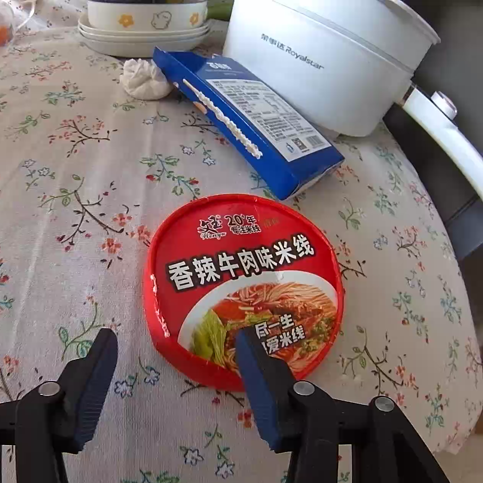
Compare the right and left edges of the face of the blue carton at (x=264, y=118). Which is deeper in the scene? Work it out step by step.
Normal (right, down, forward): [0.46, -0.45, -0.76]
Result: the right edge

